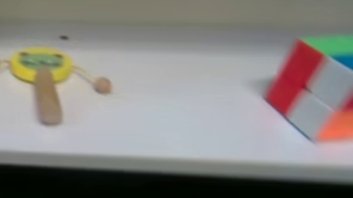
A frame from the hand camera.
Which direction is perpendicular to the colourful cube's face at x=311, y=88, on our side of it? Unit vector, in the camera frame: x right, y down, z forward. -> (-0.87, 0.10, -0.49)
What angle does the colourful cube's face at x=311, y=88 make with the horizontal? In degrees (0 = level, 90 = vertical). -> 88°.
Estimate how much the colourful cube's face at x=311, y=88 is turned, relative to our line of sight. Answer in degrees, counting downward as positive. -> 7
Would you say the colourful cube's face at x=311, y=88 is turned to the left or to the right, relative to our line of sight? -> Left.
